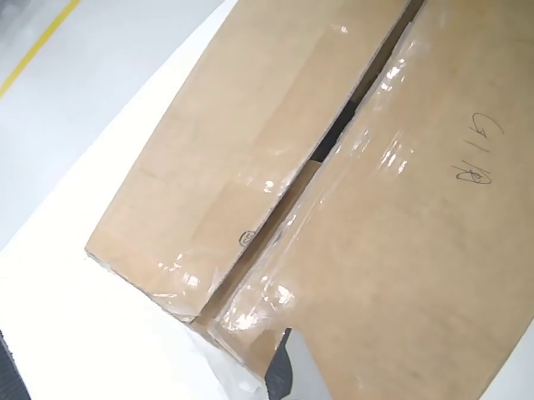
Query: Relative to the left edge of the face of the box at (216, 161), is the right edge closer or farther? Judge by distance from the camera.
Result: closer
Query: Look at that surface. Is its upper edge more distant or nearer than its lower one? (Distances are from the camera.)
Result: more distant
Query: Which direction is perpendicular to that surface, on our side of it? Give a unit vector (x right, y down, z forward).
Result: [-0.13, -0.47, -0.88]
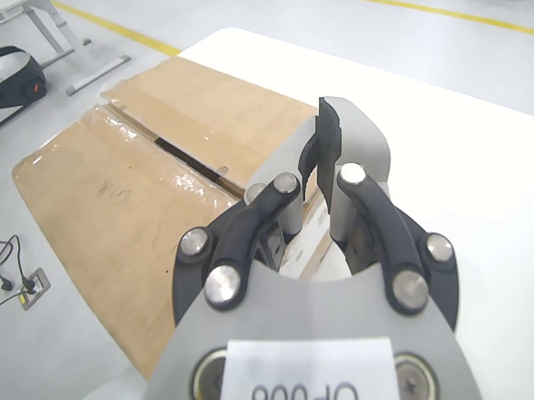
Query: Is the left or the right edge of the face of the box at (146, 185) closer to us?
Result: right
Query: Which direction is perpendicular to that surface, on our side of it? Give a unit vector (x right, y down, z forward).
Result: [-0.25, -0.41, -0.88]
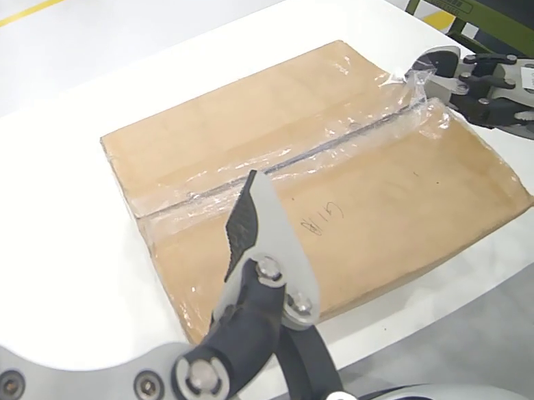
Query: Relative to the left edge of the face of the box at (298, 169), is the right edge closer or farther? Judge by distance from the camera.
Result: farther
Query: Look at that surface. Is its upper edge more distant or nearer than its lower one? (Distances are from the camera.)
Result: more distant
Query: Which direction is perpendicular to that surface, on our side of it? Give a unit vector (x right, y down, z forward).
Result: [0.18, -0.48, -0.86]
